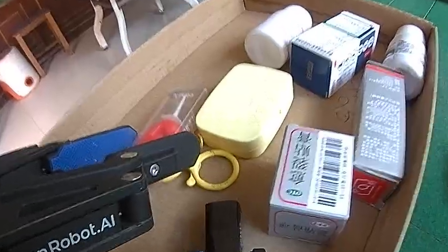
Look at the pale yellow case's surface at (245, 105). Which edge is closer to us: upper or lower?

Lower

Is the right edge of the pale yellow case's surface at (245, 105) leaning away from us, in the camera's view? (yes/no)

No

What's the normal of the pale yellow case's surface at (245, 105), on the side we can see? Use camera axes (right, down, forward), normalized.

x=-0.22, y=-0.63, z=-0.75

